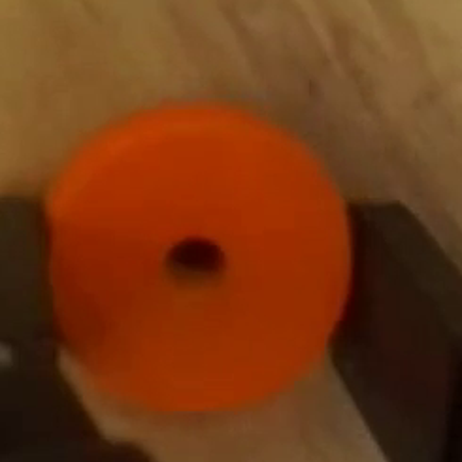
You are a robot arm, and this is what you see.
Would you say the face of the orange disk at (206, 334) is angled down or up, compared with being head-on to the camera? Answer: down
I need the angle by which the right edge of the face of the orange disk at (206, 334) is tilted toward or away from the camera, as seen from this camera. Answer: away from the camera by 10 degrees
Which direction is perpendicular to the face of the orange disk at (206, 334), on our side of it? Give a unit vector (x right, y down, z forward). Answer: (0.19, 0.21, -0.96)
